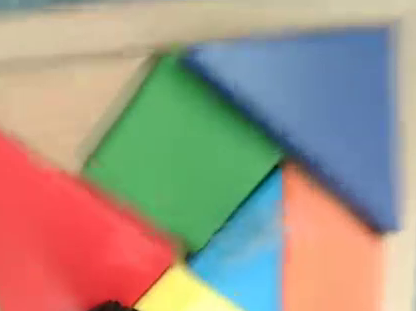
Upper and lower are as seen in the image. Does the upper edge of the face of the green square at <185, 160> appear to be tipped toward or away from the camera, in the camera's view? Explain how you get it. Normal (right, down, forward): (0.09, 0.19, -0.98)
Result: toward the camera
